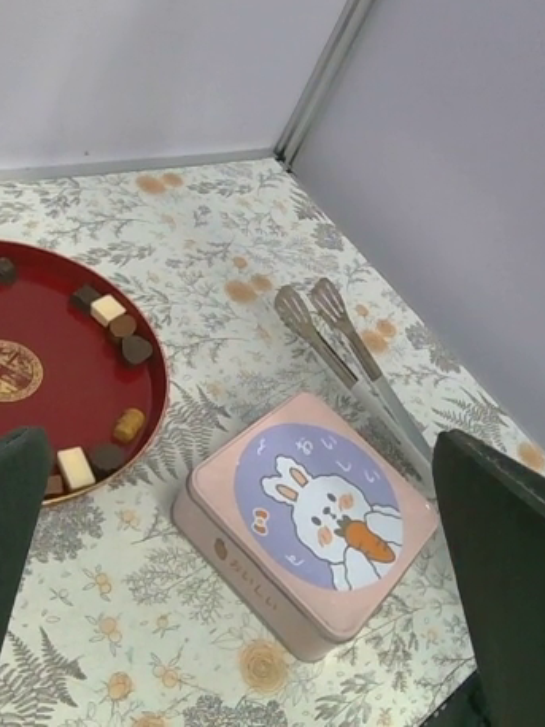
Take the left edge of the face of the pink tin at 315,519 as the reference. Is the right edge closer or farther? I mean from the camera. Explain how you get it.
Normal (right, down, forward): [0.39, -0.62, -0.68]
Result: Farther.
